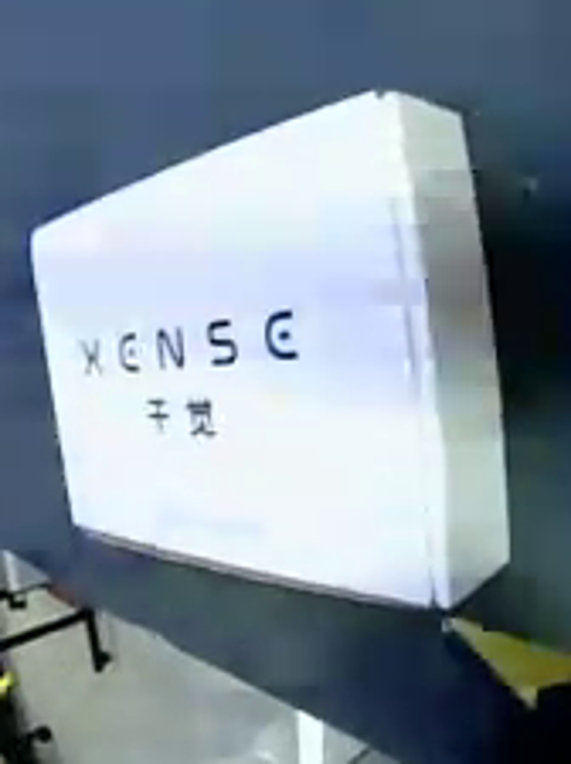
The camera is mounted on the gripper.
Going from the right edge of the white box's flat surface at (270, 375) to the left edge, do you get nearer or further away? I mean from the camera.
Further away

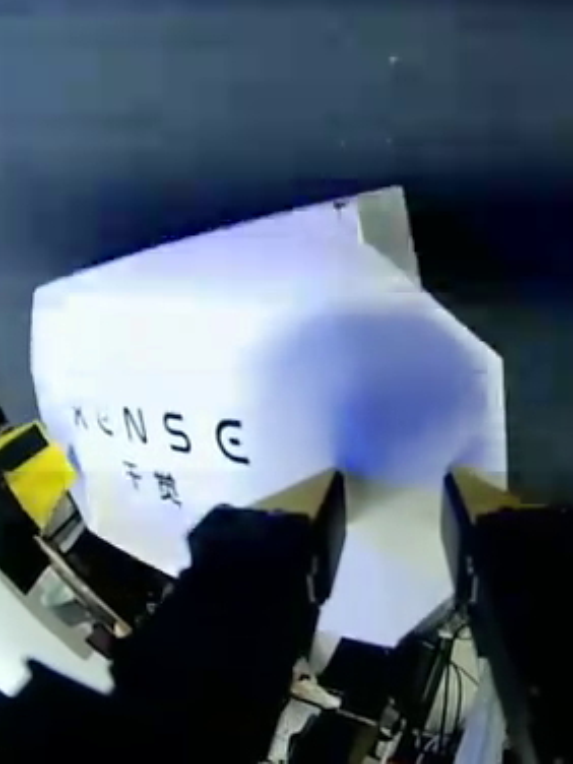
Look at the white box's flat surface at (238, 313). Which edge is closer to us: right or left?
Right

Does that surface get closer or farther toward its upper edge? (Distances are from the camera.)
Closer

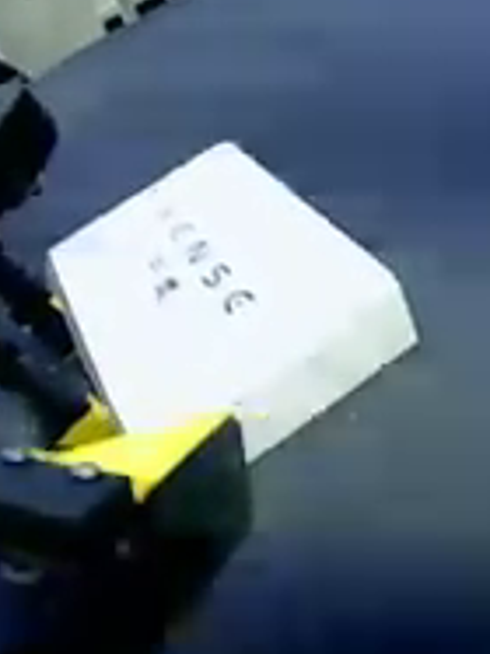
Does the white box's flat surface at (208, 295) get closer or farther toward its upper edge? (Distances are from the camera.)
Farther

